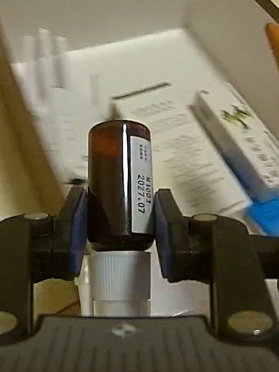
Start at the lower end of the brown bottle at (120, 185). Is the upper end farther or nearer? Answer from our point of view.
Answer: Farther
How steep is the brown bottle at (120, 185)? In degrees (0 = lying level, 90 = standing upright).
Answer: 10°
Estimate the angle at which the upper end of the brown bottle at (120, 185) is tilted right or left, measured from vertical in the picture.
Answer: 1° right
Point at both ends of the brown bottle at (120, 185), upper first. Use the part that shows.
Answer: (121, 120) and (119, 250)
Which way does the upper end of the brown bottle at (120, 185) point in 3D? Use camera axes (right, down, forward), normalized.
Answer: [-0.01, -0.94, 0.33]
